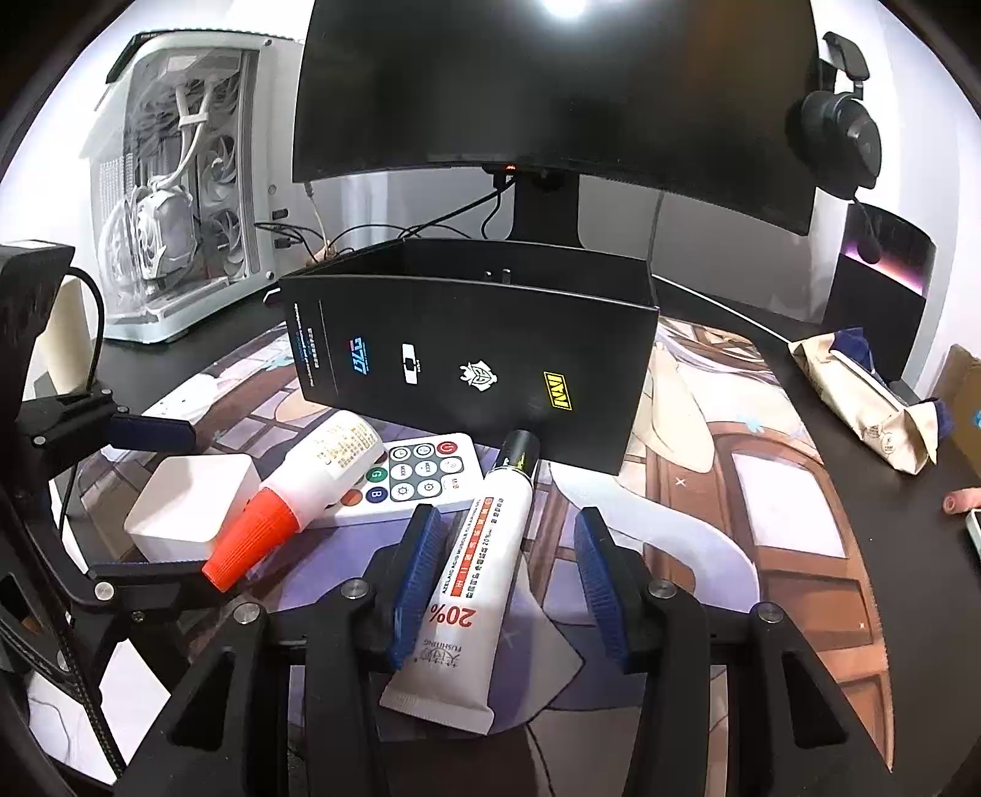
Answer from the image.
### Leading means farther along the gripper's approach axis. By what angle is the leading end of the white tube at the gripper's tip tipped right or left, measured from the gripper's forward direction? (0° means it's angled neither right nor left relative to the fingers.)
right by 15 degrees

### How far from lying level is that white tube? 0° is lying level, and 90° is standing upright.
6 degrees

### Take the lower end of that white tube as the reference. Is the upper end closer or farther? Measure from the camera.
farther

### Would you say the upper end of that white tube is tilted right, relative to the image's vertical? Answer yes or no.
yes

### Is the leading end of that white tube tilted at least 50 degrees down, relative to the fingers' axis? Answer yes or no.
no

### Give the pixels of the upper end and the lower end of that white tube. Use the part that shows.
524,431 and 432,724

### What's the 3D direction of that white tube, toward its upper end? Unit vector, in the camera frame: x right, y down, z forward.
x=0.26, y=-0.59, z=0.76

